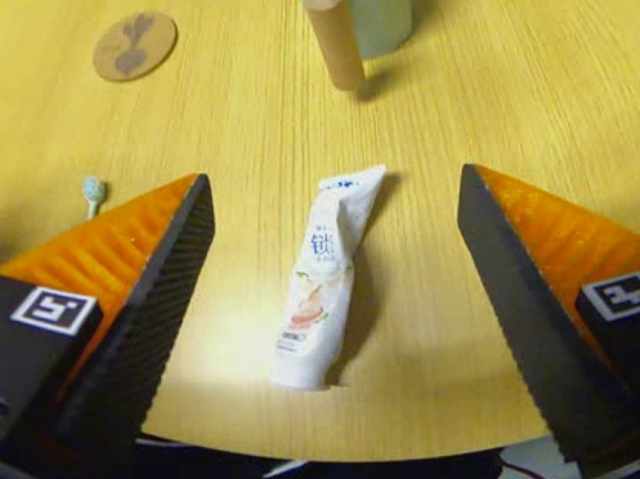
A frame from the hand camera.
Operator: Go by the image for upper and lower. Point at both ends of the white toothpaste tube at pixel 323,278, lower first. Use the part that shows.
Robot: 289,389 and 353,160
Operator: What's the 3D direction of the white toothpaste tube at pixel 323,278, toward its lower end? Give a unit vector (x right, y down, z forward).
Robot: (-0.22, 0.95, -0.22)
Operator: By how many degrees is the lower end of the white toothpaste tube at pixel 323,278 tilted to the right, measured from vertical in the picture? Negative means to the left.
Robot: -16
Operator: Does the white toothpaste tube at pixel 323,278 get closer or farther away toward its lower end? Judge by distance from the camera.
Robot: closer
